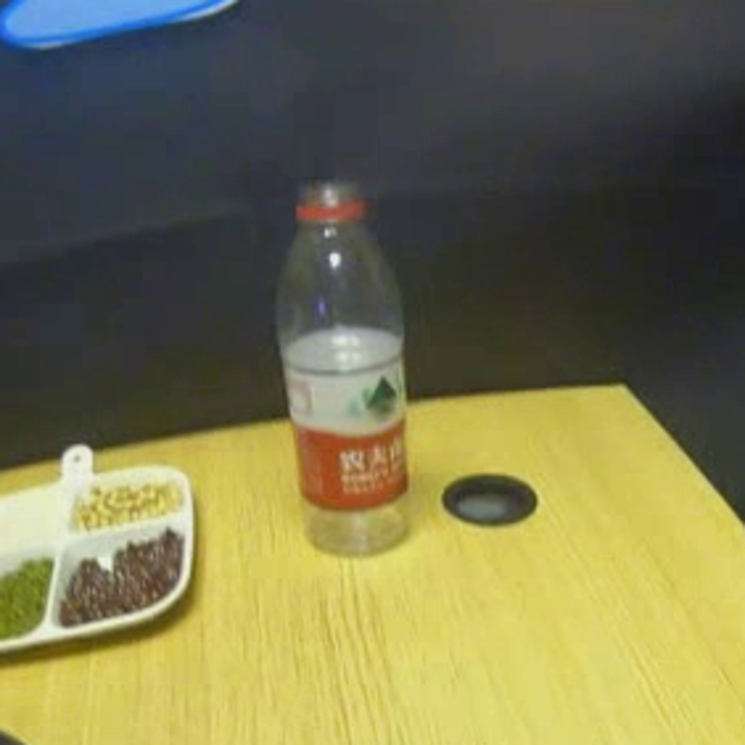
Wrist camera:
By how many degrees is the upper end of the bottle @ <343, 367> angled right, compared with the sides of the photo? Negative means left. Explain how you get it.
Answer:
Ends: upper <325, 182>; lower <360, 554>
Result: -5
